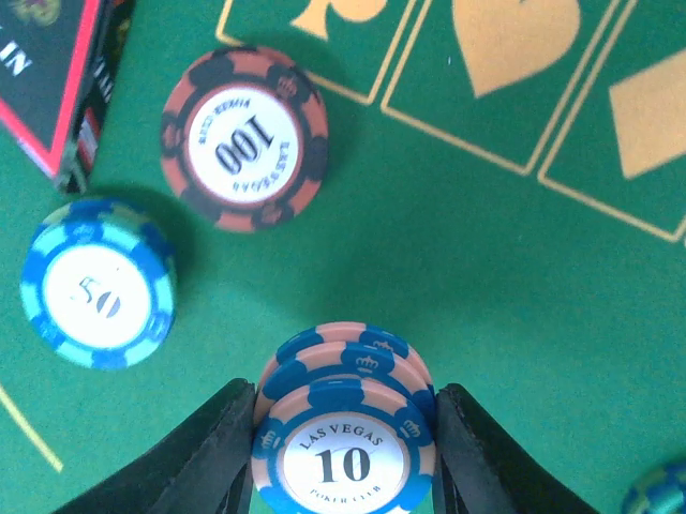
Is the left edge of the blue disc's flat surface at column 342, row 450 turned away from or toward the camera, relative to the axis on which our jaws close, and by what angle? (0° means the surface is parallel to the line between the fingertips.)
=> 2° toward.
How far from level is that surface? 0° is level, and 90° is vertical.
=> 5°.
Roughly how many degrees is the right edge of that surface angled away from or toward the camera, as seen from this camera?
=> 0°.
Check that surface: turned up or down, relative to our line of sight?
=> Down.
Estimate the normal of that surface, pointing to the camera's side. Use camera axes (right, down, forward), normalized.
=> [0.01, 0.31, -0.95]
